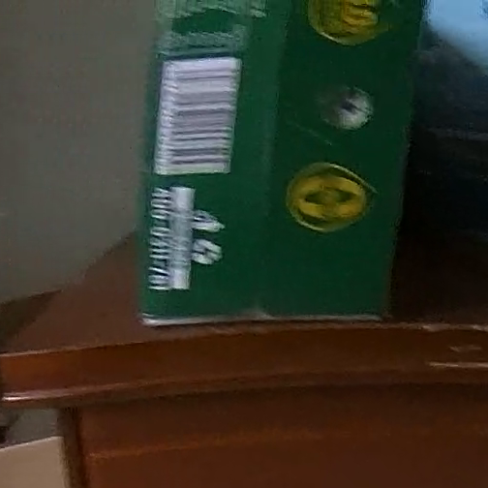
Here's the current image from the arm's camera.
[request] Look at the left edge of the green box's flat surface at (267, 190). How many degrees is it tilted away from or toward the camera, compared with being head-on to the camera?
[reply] away from the camera by 5 degrees
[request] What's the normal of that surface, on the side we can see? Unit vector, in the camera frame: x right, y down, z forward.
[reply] (-0.11, 0.15, -0.98)
